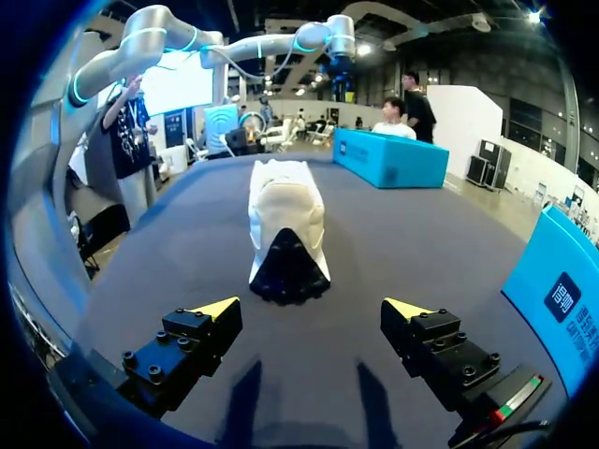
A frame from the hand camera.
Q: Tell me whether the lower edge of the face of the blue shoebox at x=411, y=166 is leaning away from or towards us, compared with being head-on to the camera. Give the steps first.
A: Normal (right, down, forward): [0.21, 0.51, -0.83]
Result: away from us
